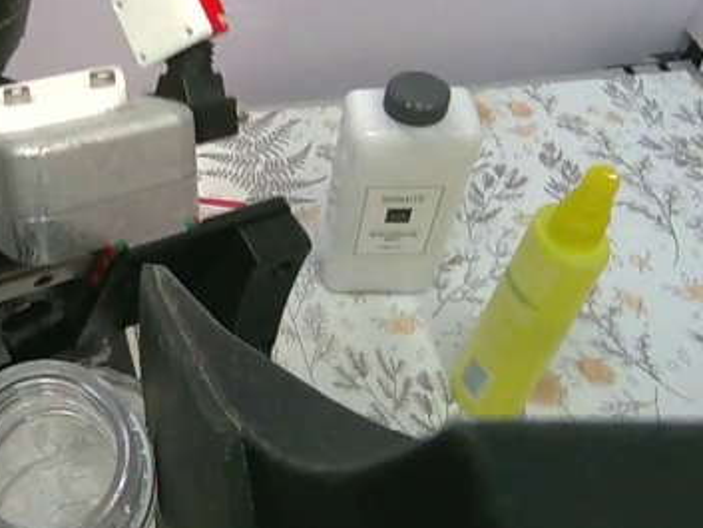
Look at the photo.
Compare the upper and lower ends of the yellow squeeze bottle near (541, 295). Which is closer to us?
The upper end.
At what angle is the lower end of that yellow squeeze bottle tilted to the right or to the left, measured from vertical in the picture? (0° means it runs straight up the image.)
To the left by 26°.
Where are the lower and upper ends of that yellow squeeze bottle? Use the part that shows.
(480, 420) and (604, 165)
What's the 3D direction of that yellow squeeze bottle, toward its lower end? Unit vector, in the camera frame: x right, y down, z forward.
x=-0.14, y=0.66, z=0.74
